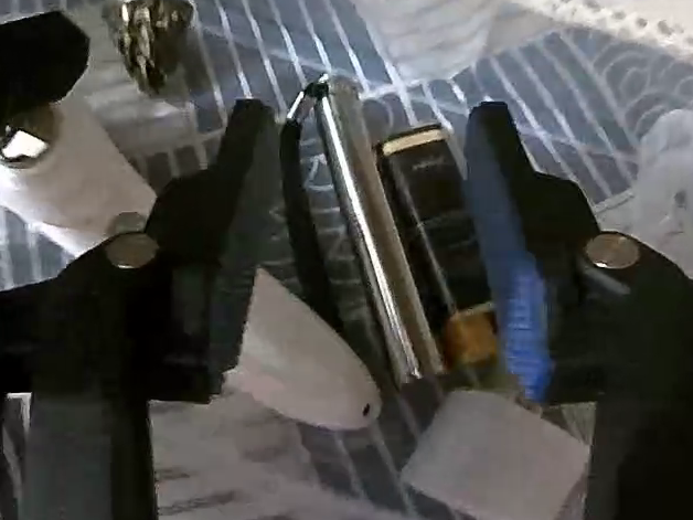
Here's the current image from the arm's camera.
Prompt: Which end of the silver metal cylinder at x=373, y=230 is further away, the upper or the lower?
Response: Upper

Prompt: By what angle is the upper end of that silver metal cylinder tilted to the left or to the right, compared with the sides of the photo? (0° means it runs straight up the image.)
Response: Left by 17 degrees

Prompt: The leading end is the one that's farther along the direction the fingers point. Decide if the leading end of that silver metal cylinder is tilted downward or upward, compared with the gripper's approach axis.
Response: Up

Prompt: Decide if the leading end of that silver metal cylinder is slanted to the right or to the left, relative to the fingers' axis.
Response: Left

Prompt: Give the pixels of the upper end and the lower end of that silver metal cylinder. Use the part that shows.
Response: x=328, y=78 and x=421, y=380

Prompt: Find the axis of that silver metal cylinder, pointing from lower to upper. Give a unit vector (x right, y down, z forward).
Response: (-0.25, -0.92, 0.29)

